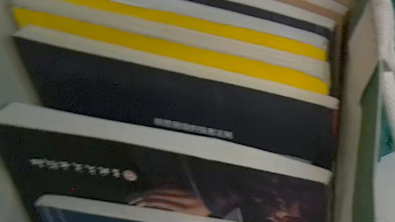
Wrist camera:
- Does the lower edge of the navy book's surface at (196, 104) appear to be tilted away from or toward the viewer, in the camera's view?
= away
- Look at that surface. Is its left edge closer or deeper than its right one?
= deeper
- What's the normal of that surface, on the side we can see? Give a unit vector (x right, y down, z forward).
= (-0.31, 0.28, -0.91)
